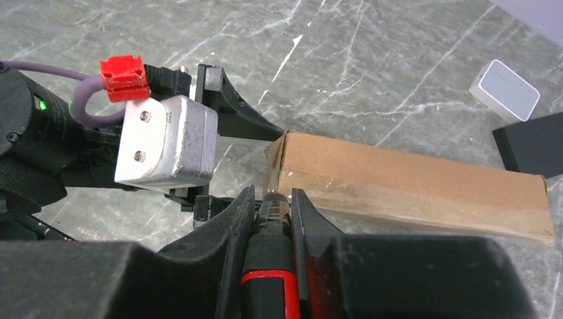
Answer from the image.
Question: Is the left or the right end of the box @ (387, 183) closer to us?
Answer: the left end

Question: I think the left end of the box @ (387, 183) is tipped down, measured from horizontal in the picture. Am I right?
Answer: nope

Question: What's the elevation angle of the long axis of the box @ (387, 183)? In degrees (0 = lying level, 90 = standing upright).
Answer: 0°

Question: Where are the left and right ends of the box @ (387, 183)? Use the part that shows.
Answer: (263, 157) and (557, 219)

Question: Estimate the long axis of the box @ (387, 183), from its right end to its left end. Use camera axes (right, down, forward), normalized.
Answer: (-0.97, -0.21, -0.09)

